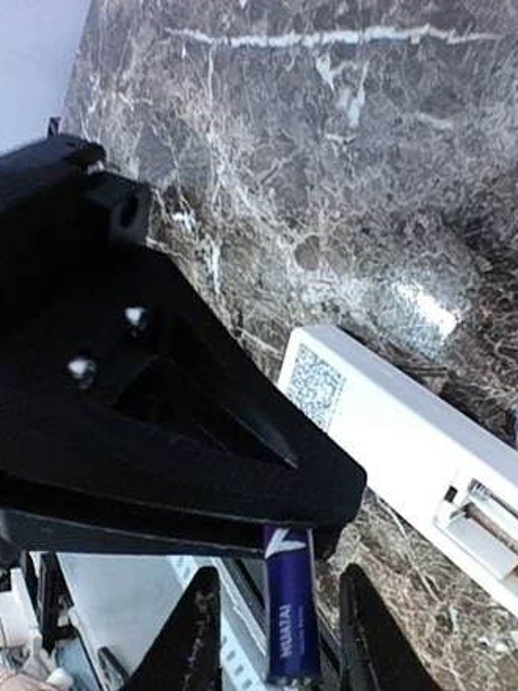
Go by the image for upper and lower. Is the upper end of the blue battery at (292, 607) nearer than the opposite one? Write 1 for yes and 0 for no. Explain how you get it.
Ends: upper (288, 527); lower (296, 686)
Axis, lower to upper (right, down, forward): [0.00, -0.62, 0.78]
Result: 0
